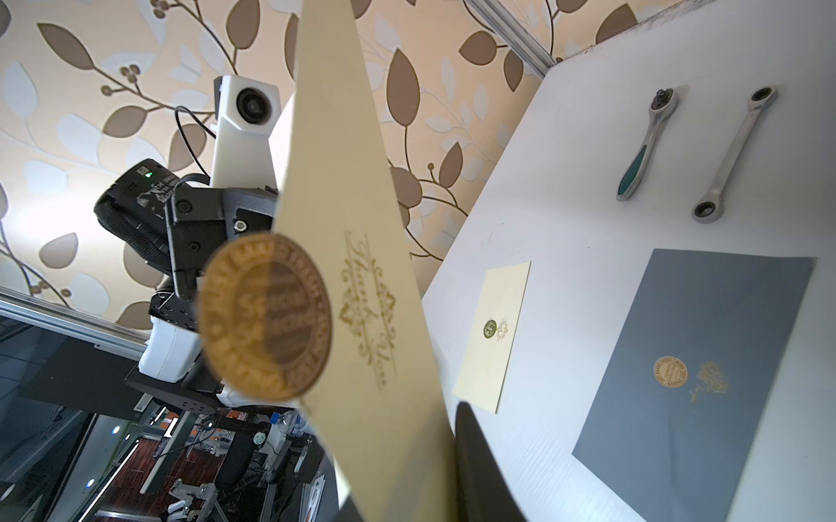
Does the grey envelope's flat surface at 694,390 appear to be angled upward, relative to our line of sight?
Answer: Yes
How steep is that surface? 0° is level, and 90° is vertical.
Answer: 0°
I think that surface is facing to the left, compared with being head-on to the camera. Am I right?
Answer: Yes
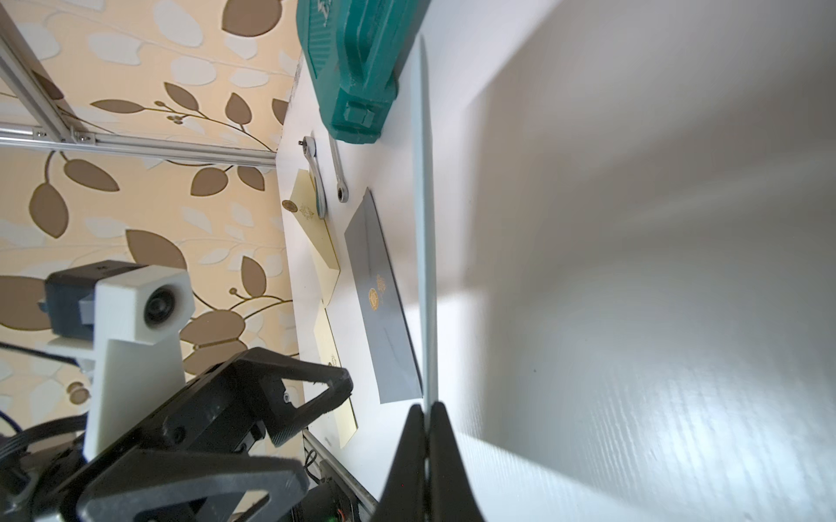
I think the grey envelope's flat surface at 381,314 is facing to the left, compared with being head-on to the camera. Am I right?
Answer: Yes
